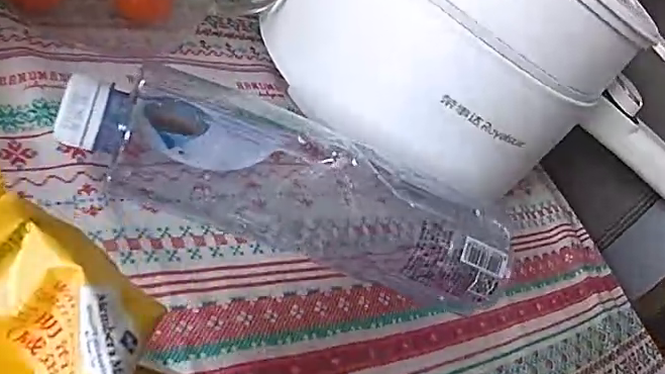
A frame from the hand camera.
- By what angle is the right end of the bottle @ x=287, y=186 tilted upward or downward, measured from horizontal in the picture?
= 22 degrees down
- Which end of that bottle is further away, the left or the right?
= right
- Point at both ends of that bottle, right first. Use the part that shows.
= x=504, y=285 and x=61, y=102
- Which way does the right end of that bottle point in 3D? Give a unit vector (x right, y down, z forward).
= x=0.88, y=0.36, z=0.32
